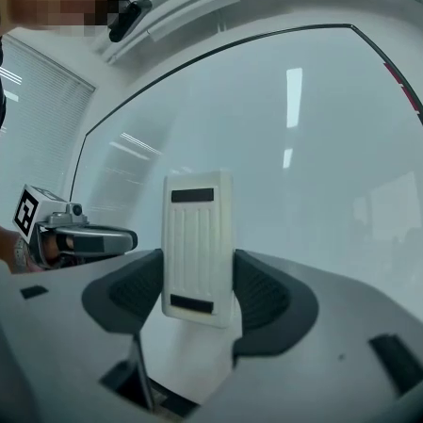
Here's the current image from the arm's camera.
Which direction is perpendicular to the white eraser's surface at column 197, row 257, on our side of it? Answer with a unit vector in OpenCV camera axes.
x=-0.13, y=0.00, z=-0.99

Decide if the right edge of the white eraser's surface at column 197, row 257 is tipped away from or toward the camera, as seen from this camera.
Toward the camera.

